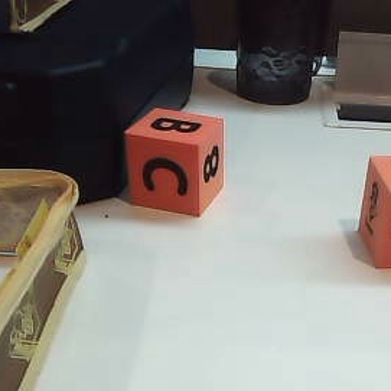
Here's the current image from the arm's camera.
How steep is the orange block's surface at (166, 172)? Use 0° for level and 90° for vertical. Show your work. Normal (right, down, forward): (-0.36, 0.39, -0.85)
Up: (-0.01, -0.90, -0.43)
Result: 90°
